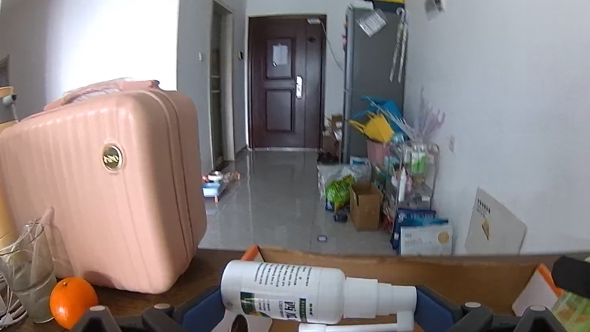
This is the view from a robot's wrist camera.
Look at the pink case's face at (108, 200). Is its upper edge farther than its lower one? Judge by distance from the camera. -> No
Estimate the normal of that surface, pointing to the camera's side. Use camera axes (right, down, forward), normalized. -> [-0.02, 0.28, -0.96]
